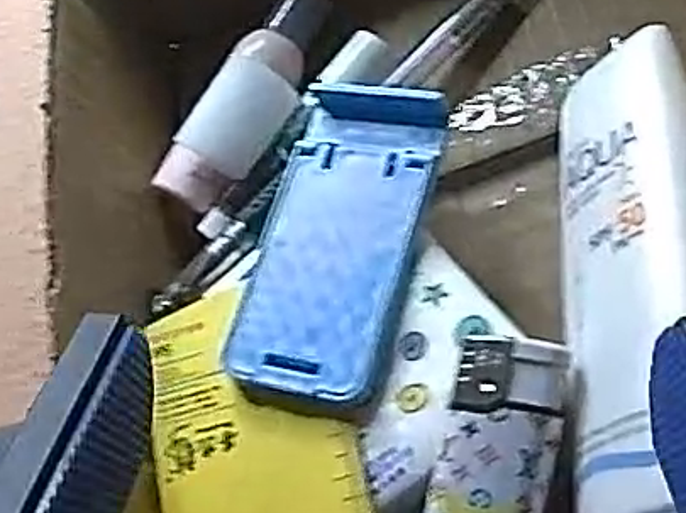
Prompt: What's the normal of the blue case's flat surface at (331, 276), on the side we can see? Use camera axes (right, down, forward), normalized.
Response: [-0.35, -0.43, -0.83]

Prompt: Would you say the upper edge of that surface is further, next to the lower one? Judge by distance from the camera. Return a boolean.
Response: True

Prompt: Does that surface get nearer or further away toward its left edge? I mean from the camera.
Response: Further away

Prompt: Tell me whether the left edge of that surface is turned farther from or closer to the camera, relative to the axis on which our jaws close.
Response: Farther

